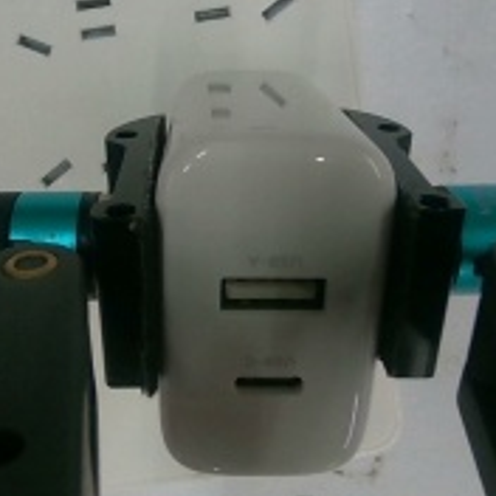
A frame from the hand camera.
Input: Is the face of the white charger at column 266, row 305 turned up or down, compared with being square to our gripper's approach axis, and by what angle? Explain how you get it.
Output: Normal (right, down, forward): [0.07, 0.40, -0.91]
Fingers: [-0.07, -0.38, 0.92]
Result: 1° down
